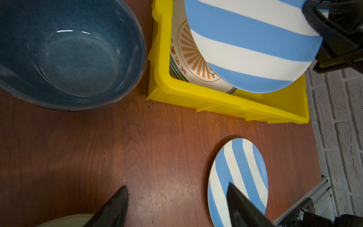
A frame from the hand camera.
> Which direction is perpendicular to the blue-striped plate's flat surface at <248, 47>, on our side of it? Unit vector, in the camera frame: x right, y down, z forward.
(0.26, 0.06, -0.96)
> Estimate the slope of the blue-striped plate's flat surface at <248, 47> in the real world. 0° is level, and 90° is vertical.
20°
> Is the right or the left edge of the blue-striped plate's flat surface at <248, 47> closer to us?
left
